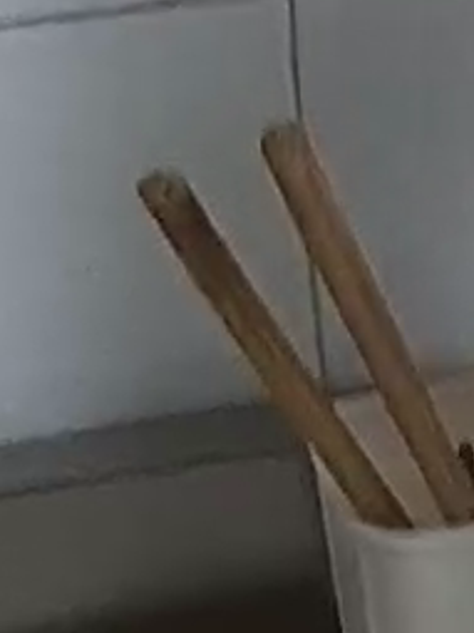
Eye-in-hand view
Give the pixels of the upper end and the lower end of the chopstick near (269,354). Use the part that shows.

(149,172) and (396,532)

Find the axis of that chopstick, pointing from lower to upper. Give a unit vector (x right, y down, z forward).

(-0.45, -0.64, -0.62)

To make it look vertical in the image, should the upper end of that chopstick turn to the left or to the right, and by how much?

Turn it 34° right

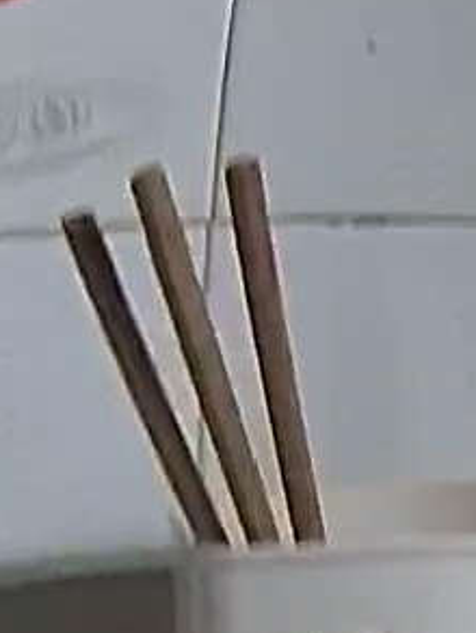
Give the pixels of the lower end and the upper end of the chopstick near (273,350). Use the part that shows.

(312,544) and (241,157)

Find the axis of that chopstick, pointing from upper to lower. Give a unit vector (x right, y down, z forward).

(0.22, 0.96, 0.20)

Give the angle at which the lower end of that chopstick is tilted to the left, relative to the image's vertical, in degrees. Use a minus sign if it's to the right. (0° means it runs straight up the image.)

-10

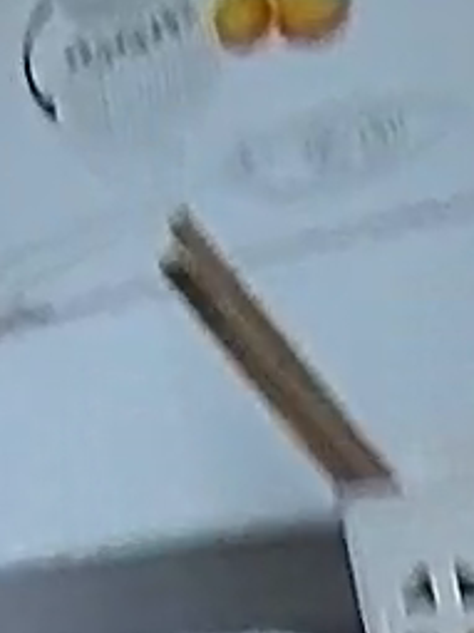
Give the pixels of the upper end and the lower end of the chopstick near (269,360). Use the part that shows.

(162,227) and (378,493)

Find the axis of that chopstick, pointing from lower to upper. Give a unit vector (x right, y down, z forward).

(-0.64, -0.77, -0.07)

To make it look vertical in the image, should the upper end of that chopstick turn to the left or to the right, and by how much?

Turn it 39° right

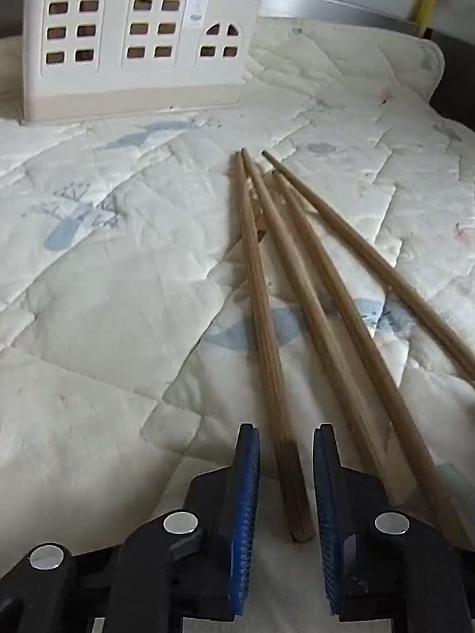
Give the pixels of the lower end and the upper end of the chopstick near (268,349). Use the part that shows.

(302,542) and (237,155)

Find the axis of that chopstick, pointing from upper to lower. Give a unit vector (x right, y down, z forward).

(0.08, 0.71, -0.70)

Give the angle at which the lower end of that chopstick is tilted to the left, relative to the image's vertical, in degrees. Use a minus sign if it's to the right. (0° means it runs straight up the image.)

-10

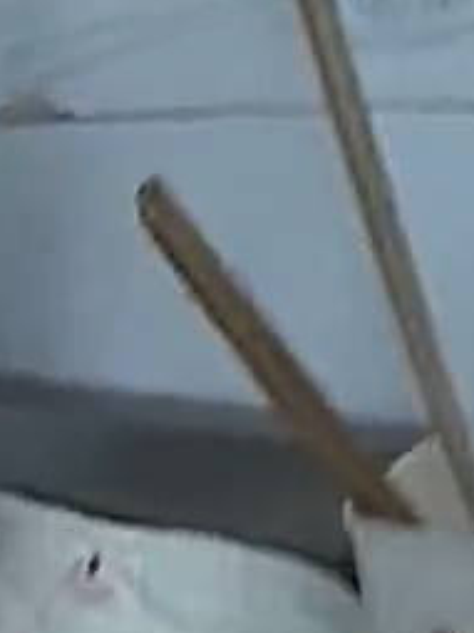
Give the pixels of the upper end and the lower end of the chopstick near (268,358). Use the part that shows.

(139,184) and (402,531)

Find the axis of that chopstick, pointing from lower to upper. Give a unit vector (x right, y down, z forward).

(-0.59, -0.75, -0.31)

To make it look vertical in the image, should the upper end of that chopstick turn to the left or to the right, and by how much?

Turn it 37° right

